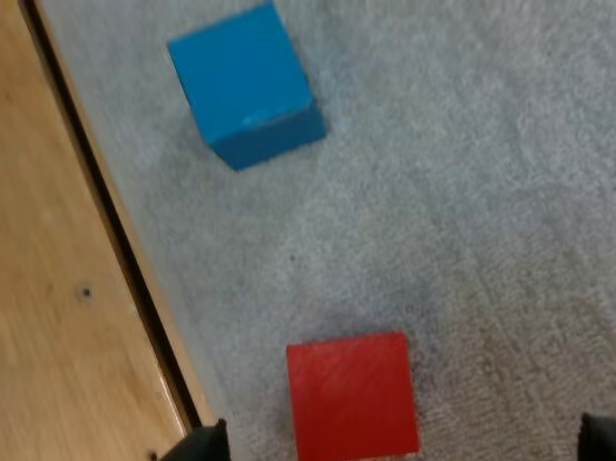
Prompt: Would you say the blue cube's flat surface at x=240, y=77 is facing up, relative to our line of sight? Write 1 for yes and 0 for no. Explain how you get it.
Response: Normal (right, down, forward): (-0.10, -0.18, -0.98)
Result: 1

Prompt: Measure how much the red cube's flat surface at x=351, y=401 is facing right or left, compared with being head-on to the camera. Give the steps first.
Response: Normal (right, down, forward): (-0.11, -0.18, -0.98)
Result: left by 3 degrees

